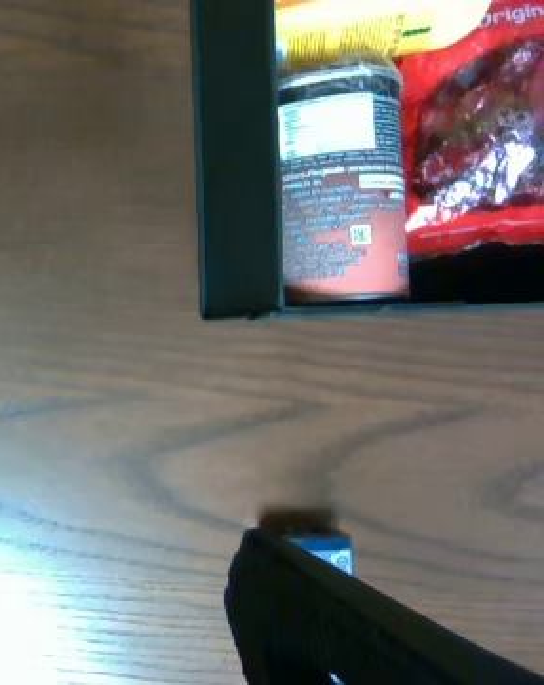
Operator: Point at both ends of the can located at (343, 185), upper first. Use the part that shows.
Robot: (343, 60) and (343, 303)
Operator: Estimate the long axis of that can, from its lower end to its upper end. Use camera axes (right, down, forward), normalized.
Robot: x=0.00, y=-1.00, z=-0.01
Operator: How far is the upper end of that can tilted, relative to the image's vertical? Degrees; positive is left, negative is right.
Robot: 0
